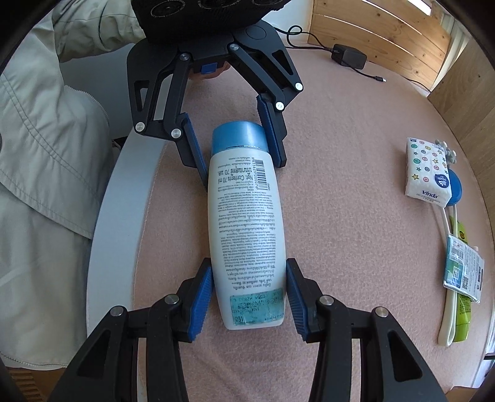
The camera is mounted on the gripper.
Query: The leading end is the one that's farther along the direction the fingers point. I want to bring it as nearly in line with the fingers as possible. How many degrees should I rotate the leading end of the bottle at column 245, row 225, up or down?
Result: Turn it 61 degrees down.
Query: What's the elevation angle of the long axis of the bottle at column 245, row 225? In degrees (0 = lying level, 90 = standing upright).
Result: 8 degrees.
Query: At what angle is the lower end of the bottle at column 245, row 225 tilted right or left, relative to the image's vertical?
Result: 5 degrees right.
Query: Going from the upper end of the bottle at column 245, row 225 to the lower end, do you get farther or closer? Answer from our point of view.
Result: Closer.
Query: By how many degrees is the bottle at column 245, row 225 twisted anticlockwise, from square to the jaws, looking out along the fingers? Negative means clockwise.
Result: 6
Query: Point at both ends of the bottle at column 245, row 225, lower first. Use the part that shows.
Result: column 255, row 328 and column 236, row 121
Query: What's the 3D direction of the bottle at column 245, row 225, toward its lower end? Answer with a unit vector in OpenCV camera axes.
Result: x=0.09, y=0.95, z=-0.31
